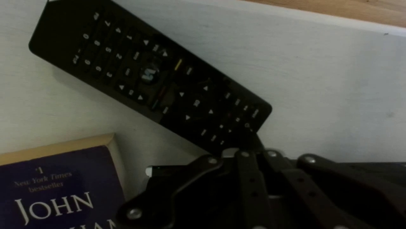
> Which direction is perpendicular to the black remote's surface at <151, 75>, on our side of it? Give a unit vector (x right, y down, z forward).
[0.07, 0.27, -0.96]
